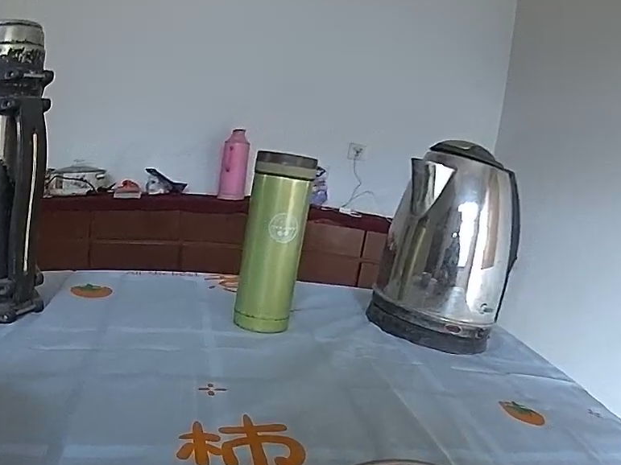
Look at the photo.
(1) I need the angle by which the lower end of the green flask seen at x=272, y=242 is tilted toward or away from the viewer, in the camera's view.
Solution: Away by 8 degrees.
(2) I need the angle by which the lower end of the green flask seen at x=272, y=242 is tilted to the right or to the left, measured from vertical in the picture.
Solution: Left by 9 degrees.
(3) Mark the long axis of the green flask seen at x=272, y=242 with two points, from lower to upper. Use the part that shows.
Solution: x=258, y=333 and x=288, y=152
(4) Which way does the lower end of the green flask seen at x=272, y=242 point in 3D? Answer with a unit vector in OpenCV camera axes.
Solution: [-0.18, 0.98, 0.10]
